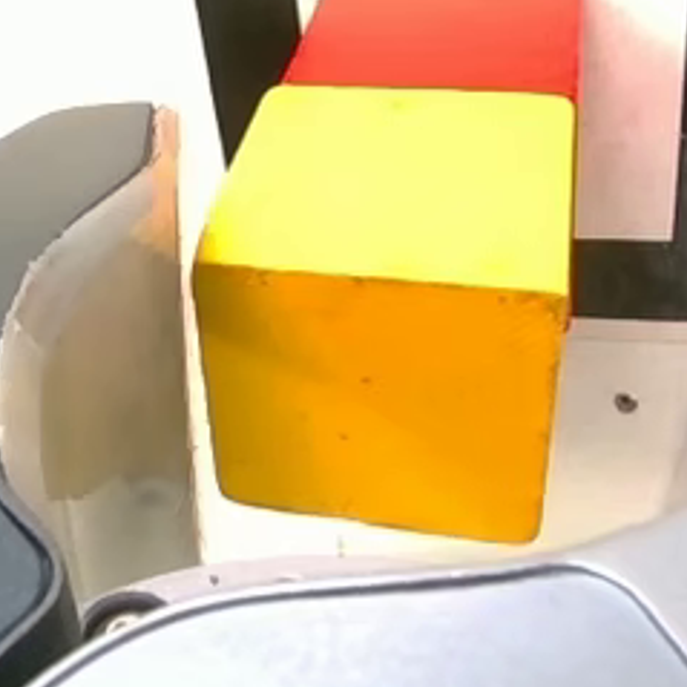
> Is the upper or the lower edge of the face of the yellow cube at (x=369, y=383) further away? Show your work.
Normal (right, down, forward): [-0.18, 0.51, -0.84]
Result: lower
